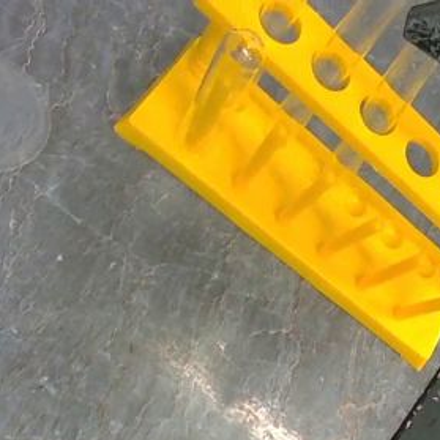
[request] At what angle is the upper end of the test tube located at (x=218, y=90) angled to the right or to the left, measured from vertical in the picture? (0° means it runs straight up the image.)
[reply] to the right by 33 degrees
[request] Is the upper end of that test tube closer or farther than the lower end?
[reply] closer
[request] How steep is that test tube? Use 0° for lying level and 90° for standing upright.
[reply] 85 degrees
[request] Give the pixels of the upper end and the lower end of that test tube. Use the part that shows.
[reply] (x=254, y=34) and (x=183, y=144)
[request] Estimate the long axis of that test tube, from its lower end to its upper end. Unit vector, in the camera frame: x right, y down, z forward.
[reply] x=0.34, y=-0.35, z=-0.87
